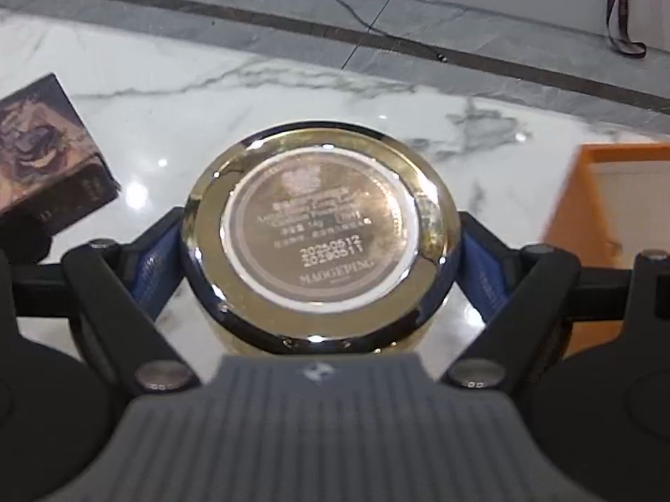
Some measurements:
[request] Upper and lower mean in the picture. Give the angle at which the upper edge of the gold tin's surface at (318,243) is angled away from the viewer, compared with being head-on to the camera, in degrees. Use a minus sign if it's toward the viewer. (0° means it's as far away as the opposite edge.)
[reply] 26
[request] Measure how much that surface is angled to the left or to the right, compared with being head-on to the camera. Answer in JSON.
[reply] {"direction": "left", "degrees": 1}
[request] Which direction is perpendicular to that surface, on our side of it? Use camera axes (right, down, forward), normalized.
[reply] x=0.01, y=-0.43, z=-0.90
